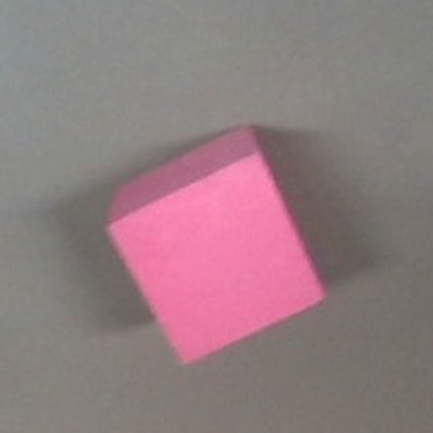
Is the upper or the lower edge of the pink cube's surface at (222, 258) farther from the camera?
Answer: lower
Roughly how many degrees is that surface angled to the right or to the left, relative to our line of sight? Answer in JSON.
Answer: {"direction": "right", "degrees": 1}
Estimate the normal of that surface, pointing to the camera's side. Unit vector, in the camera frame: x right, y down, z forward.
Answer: x=0.02, y=0.24, z=-0.97
